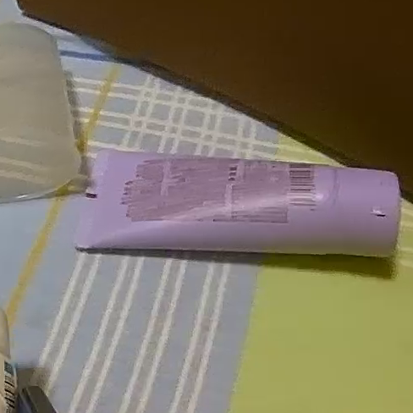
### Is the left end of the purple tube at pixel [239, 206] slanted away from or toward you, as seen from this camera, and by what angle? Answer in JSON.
{"direction": "away", "degrees": 9}

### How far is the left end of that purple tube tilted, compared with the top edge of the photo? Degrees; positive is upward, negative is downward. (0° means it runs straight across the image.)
3

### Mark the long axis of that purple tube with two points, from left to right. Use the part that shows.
[77, 200] and [399, 216]

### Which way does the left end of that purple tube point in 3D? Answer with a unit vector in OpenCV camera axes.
x=-0.98, y=-0.04, z=0.19

